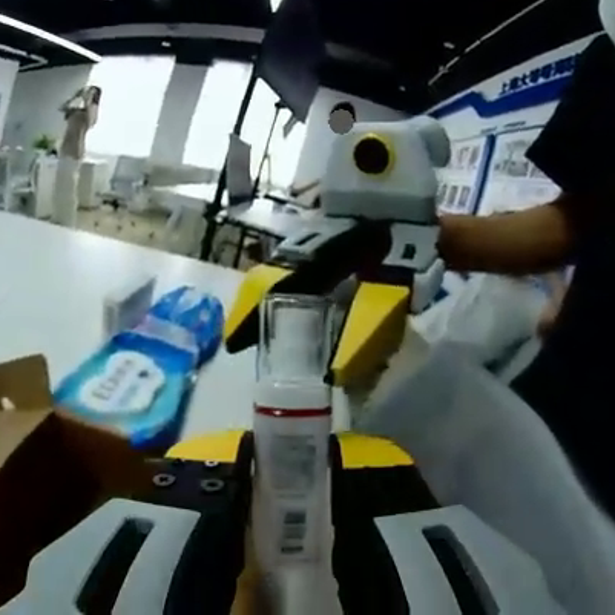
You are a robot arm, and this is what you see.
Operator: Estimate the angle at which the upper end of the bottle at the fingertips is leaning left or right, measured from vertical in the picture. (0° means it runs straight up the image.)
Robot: Left by 1 degree
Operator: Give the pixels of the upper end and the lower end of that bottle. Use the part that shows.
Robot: (291, 295) and (293, 572)
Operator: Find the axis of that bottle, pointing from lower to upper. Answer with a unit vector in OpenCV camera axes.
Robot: x=-0.03, y=-0.95, z=0.32
